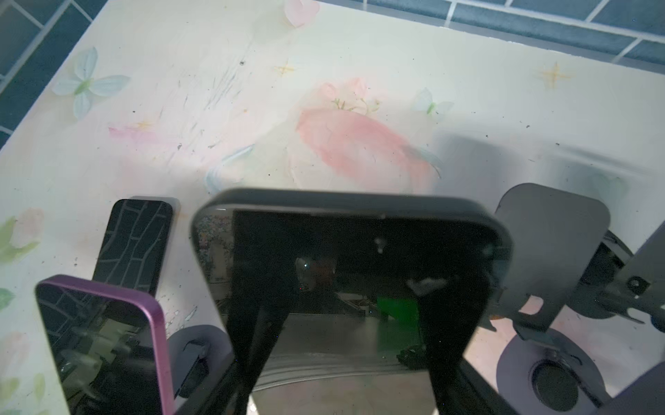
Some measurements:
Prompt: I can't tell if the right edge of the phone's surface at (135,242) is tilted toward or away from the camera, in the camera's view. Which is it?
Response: Toward.

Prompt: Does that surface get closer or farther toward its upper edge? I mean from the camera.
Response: Farther.

